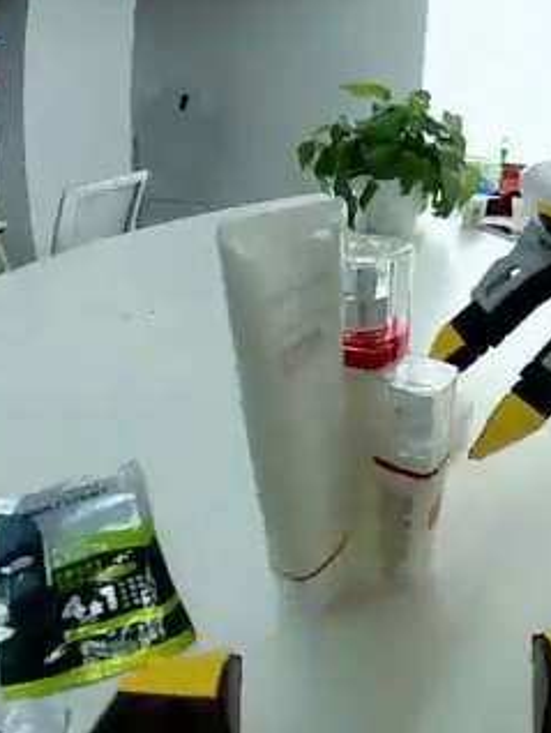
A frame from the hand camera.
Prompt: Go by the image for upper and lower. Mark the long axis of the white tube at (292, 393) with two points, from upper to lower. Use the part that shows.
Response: (279, 201) and (314, 584)

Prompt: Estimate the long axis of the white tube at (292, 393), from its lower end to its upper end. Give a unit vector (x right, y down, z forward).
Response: [-0.09, -0.91, -0.41]

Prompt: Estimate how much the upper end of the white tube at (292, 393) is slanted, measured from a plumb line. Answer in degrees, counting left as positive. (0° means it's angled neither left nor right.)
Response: 2

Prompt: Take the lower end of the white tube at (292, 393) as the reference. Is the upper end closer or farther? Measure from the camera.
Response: closer

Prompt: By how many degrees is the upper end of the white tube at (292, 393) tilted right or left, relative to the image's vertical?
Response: left by 5 degrees

